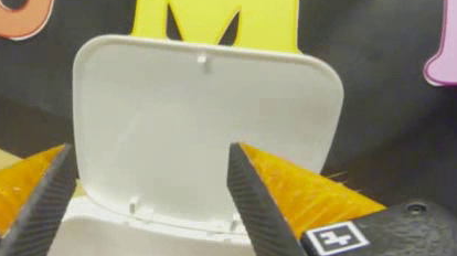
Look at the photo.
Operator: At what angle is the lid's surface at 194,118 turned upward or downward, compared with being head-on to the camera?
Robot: down by 25 deg
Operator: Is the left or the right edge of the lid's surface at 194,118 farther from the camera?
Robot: left
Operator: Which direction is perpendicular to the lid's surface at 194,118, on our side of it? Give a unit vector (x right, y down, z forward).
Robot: (-0.12, 0.45, -0.89)
